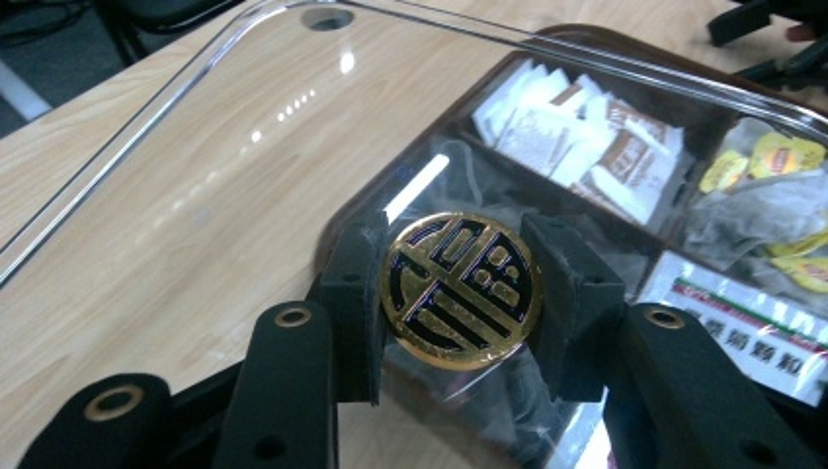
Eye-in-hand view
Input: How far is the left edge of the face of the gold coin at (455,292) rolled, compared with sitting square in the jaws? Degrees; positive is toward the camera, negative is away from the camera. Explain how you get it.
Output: Normal (right, down, forward): [-0.10, -0.45, -0.89]
Line between the fingertips: [1.00, 0.01, 0.00]
Result: -6
